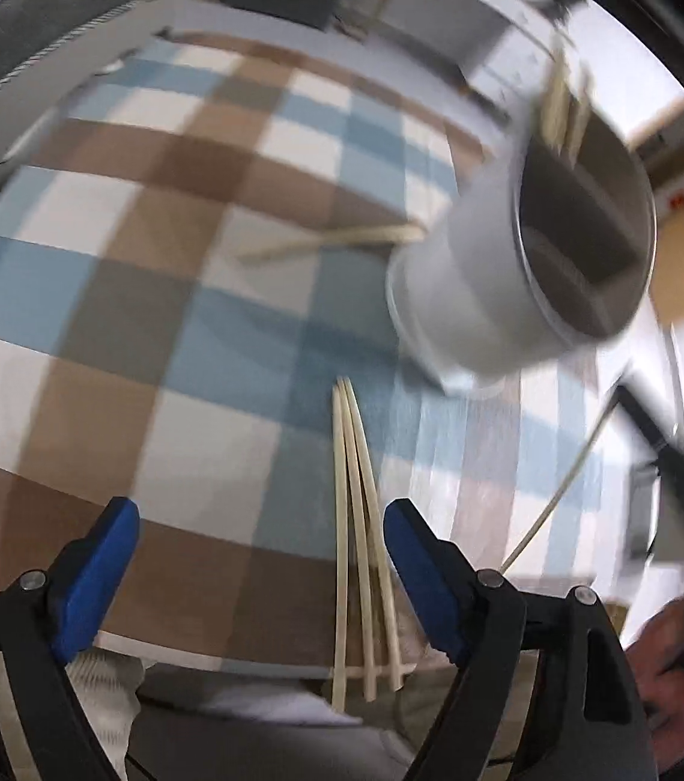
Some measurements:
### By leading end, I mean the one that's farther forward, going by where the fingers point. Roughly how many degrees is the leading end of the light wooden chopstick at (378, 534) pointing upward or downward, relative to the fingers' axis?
upward by 65°

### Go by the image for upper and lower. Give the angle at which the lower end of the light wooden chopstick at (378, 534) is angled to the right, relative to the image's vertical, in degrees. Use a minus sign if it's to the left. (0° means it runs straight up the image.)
9

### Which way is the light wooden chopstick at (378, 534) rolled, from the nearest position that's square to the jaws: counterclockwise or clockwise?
counterclockwise

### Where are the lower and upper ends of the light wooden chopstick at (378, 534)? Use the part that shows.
(396, 690) and (346, 377)

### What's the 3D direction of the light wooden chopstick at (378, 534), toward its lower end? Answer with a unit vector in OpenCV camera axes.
x=0.22, y=0.96, z=-0.17

